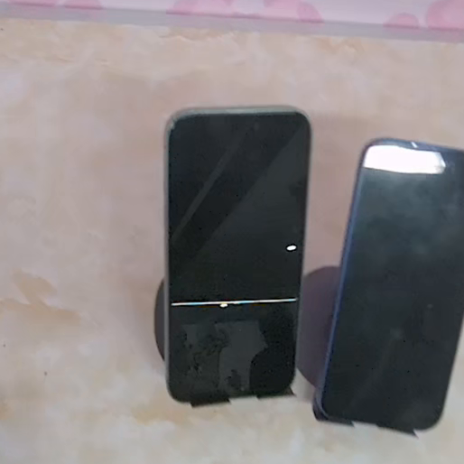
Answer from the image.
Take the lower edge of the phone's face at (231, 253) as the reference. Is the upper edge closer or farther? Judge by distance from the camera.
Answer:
Closer
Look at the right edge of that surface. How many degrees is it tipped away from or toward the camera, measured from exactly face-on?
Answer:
13 degrees away from the camera
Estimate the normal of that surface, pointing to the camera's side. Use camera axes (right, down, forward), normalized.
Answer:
(0.21, 0.34, -0.92)
